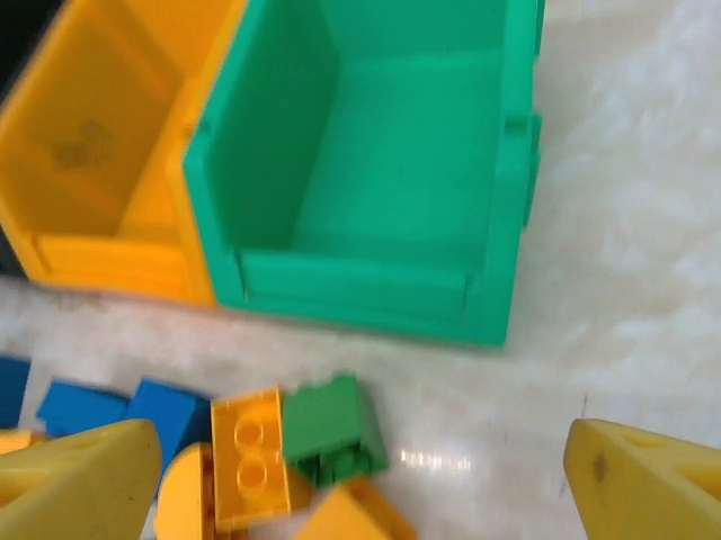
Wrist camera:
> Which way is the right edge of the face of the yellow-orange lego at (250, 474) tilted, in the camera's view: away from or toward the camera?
toward
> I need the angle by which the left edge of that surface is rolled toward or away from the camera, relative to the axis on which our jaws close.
10 deg away
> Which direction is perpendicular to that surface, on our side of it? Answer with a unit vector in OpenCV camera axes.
(-0.18, -0.40, -0.90)
